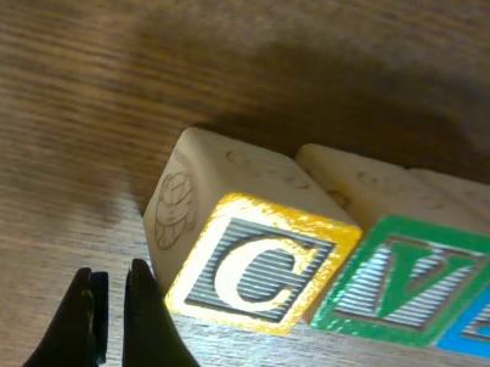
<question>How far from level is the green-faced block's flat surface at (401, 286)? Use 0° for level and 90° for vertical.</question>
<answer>0 degrees</answer>
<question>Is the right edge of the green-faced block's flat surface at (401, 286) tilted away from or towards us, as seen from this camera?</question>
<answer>away from us</answer>
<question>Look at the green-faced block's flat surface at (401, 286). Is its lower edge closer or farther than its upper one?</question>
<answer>farther</answer>
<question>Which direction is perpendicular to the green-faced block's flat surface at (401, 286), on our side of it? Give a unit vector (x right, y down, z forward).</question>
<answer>(0.32, 0.50, -0.80)</answer>
